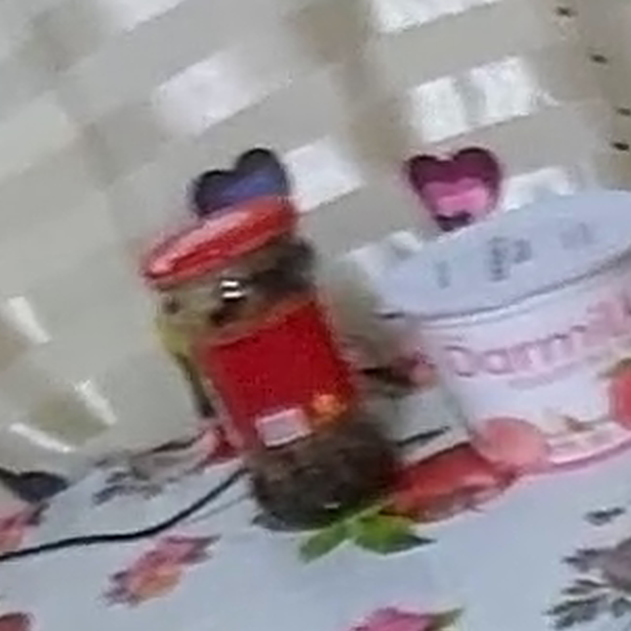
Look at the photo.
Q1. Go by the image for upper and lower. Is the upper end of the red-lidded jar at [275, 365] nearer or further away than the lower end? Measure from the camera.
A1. Nearer

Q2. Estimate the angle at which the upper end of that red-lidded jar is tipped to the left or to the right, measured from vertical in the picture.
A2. 23° to the left

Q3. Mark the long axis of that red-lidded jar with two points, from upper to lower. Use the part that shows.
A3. [210, 214] and [340, 517]

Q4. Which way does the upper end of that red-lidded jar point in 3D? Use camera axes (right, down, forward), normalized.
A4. x=-0.36, y=-0.89, z=-0.28

